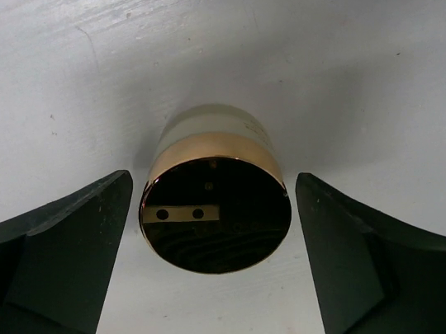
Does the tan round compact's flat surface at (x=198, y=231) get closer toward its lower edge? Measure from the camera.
No.
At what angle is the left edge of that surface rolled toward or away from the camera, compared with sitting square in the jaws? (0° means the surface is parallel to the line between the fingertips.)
Toward by 3 deg.
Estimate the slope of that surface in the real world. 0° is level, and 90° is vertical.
11 deg.
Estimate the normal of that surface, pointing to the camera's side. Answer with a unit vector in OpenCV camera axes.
x=0.04, y=0.36, z=-0.93
